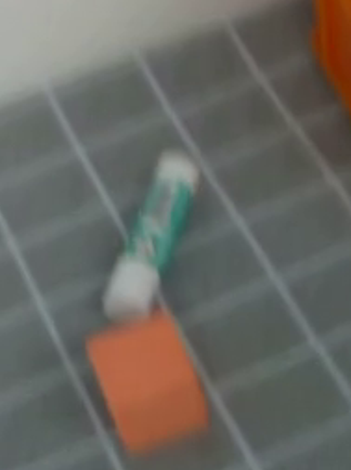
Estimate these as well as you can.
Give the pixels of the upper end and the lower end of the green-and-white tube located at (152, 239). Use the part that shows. (187, 155) and (117, 322)
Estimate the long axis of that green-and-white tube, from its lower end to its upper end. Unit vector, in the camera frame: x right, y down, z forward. (0.31, -0.75, 0.58)
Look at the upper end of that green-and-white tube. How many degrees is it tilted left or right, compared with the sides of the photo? 23 deg right
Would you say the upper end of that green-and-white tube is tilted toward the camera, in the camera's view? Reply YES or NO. NO
